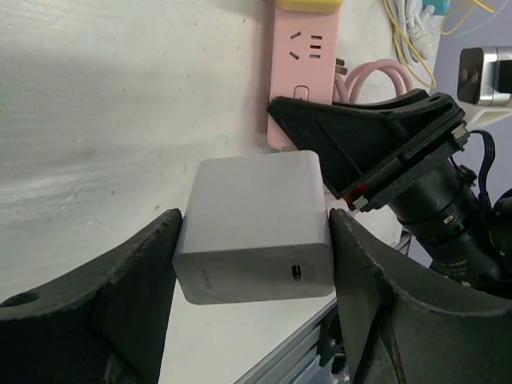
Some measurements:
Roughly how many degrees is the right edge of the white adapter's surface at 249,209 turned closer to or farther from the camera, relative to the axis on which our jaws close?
closer to the camera by 5°
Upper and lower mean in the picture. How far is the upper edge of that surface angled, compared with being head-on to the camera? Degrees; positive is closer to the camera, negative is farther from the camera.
-51
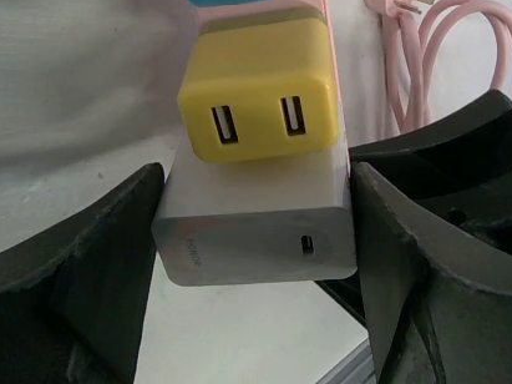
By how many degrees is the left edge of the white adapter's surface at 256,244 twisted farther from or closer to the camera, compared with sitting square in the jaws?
farther from the camera by 2°
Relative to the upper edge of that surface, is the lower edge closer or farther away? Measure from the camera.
farther away
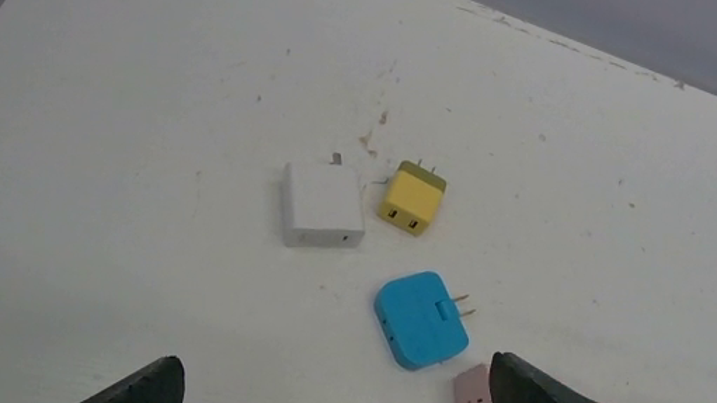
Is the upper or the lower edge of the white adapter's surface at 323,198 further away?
the upper edge
